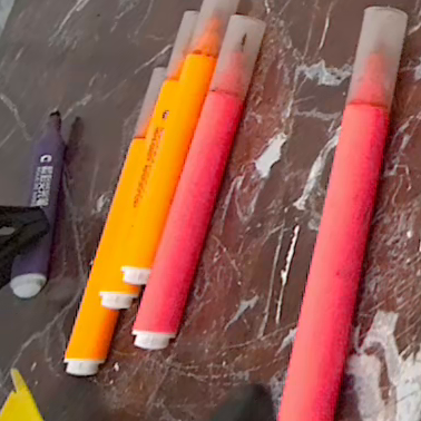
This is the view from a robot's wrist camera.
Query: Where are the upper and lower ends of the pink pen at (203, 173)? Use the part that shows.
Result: (248, 17) and (151, 349)
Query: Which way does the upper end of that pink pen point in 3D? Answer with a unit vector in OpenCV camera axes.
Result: x=0.21, y=-0.97, z=0.09
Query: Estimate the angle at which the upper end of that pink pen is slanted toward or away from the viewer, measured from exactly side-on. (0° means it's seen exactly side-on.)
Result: 7 degrees away.
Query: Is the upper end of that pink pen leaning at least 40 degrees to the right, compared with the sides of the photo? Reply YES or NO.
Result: NO
